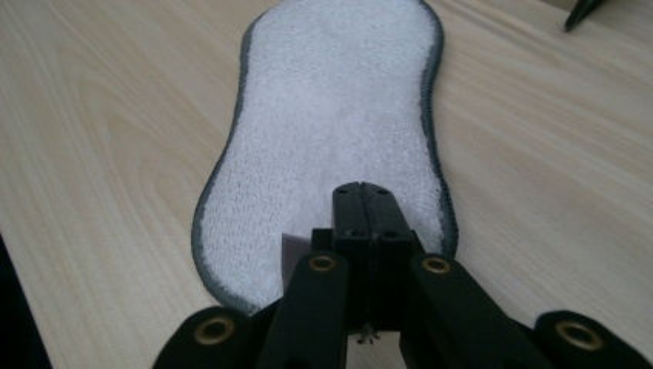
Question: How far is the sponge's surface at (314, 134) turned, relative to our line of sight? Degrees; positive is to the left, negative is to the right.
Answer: 12

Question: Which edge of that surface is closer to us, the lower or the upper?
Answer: The lower edge.

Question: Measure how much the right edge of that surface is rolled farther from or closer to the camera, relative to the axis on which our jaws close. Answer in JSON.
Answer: {"direction": "closer", "degrees": 9}

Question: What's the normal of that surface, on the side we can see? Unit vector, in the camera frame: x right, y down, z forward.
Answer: [-0.14, -0.43, -0.89]

